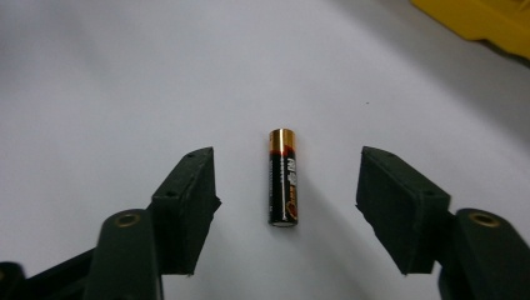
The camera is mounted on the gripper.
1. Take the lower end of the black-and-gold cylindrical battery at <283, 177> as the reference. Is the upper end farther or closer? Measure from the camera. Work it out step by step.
Ends: upper <282, 129>; lower <283, 226>
Axis, lower to upper (right, down, forward): x=0.02, y=-0.91, z=0.40
Result: farther
